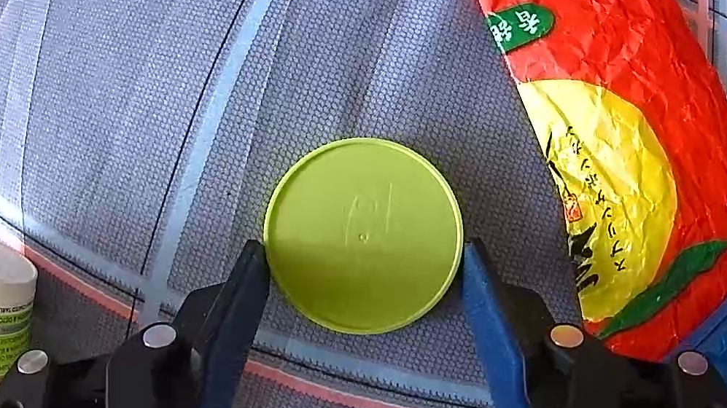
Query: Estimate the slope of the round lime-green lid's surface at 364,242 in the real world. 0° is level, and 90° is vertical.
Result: 3 degrees.
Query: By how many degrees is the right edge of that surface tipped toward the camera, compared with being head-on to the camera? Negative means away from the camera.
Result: 3
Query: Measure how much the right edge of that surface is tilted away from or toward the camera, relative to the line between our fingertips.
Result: 3 degrees toward.
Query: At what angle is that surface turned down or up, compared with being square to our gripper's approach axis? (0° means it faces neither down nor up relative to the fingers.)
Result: 22 degrees up.
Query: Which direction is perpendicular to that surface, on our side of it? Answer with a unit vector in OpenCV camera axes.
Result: [-0.05, 0.02, -1.00]
